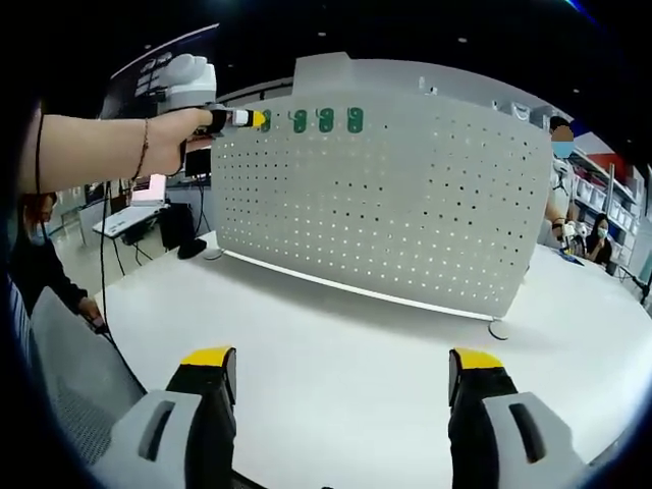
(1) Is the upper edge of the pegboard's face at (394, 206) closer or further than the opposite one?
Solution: Closer
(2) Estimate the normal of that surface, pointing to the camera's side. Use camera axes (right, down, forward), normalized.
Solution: x=-0.41, y=0.34, z=-0.85
